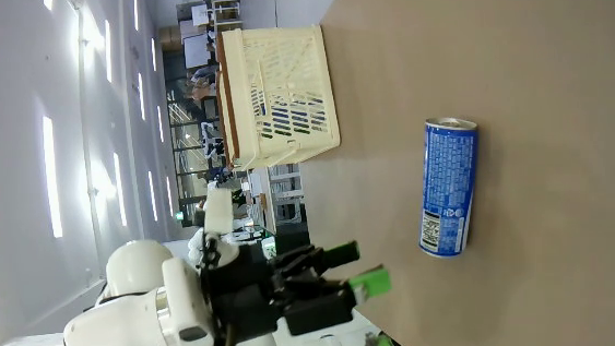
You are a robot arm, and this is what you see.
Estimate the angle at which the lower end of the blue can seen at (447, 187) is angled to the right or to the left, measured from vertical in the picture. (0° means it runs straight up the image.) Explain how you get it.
Ends: lower (440, 256); upper (450, 117)
Result: left by 4°
